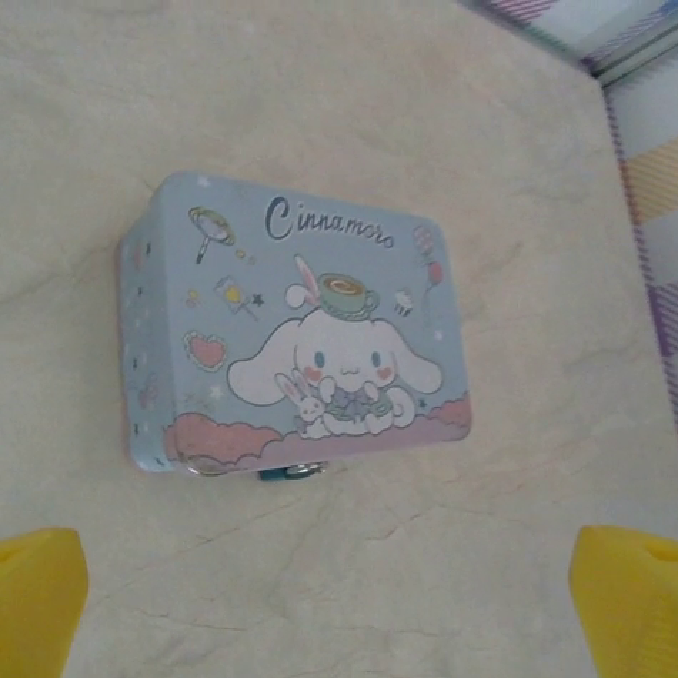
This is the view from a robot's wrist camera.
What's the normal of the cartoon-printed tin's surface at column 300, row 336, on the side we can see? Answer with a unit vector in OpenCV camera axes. (0.60, -0.20, -0.77)
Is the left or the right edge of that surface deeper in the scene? the right edge
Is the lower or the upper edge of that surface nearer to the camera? the lower edge
